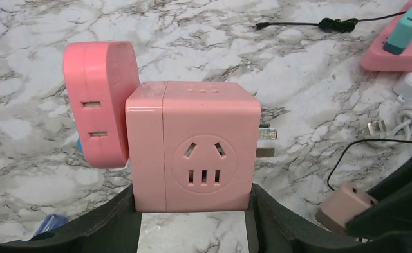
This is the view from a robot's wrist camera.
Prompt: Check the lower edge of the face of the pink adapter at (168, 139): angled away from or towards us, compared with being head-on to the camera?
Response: away

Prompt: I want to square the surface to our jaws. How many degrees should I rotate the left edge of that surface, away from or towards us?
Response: turn it 6° away from us

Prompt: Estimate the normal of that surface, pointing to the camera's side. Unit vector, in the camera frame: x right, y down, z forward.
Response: [0.10, 0.32, -0.94]

